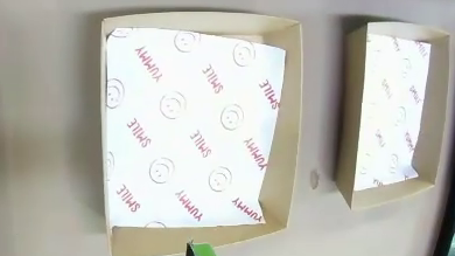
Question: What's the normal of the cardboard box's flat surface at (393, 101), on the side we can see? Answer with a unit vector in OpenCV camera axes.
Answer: x=0.49, y=0.20, z=-0.85

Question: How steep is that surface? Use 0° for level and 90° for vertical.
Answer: 1 deg

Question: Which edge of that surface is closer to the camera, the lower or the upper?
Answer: The upper edge

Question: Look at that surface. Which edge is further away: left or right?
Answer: The right edge

